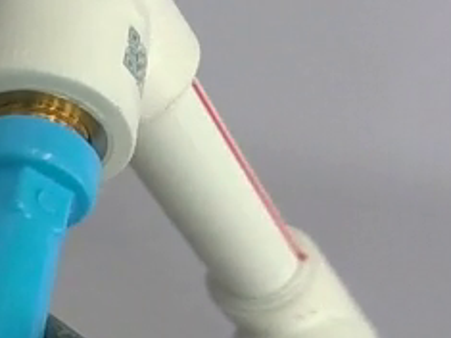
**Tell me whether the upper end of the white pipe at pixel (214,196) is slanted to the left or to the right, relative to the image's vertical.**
to the left

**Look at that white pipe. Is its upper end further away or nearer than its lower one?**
nearer

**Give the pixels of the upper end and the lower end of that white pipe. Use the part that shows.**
(160,102) and (270,293)

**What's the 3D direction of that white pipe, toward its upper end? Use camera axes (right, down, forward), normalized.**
x=-0.32, y=-0.64, z=-0.70

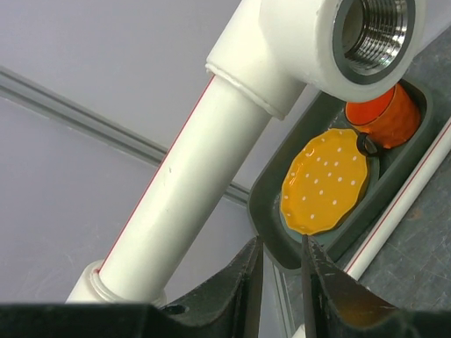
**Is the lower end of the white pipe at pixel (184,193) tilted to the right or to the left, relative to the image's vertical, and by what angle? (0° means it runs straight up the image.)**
31° to the left

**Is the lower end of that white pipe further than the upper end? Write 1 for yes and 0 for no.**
1

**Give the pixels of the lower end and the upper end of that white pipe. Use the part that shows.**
(119,300) and (245,94)

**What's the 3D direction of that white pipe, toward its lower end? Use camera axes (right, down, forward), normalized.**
x=-0.52, y=0.84, z=0.12

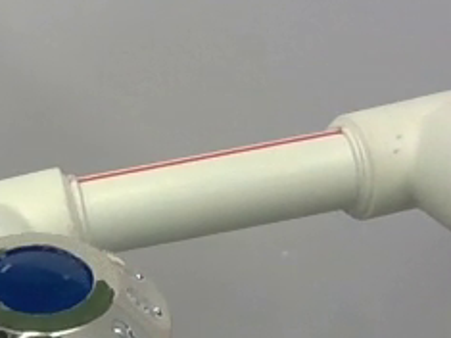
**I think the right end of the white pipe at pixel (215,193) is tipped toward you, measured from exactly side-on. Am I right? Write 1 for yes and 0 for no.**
0

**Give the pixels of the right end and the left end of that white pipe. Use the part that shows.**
(356,164) and (84,221)

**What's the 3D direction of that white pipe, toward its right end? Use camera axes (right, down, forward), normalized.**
x=0.94, y=-0.19, z=0.29

